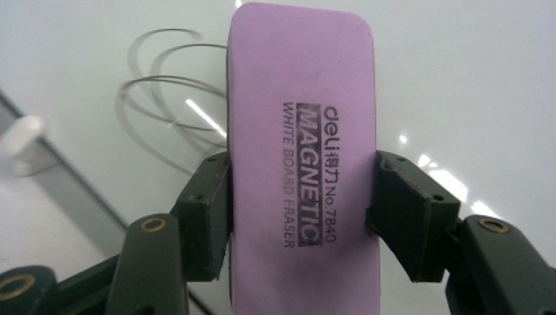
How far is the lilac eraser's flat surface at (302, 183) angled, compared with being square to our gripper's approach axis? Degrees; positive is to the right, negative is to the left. 7
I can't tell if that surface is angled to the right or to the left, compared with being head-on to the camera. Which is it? Right
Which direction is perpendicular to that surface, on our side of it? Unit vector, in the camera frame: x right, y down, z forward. x=0.13, y=0.04, z=-0.99
